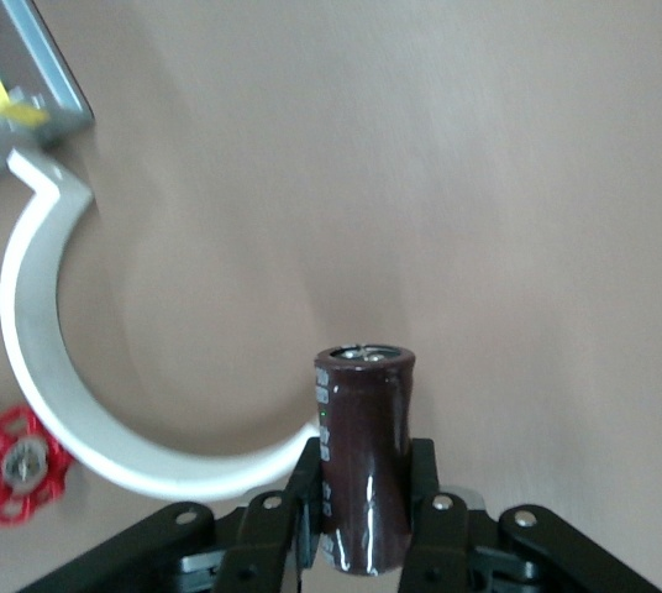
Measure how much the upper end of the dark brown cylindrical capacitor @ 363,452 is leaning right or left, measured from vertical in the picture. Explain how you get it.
Ends: upper 365,345; lower 361,574
Result: 1° right
